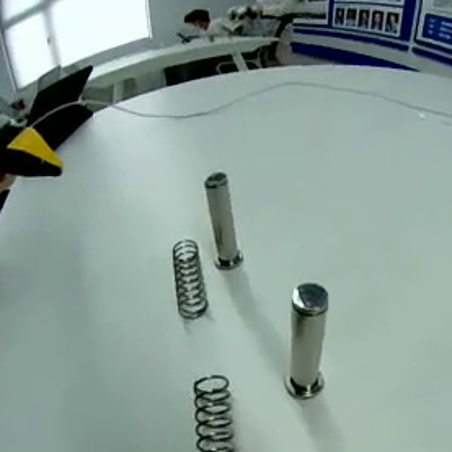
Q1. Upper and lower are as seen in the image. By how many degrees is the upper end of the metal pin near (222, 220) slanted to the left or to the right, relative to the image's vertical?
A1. To the left by 10°

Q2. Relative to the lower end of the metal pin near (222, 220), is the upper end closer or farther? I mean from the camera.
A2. Closer

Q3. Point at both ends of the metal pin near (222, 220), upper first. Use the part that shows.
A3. (214, 173) and (231, 268)

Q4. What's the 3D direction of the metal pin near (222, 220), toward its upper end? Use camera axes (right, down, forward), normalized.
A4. [-0.15, -0.79, -0.60]

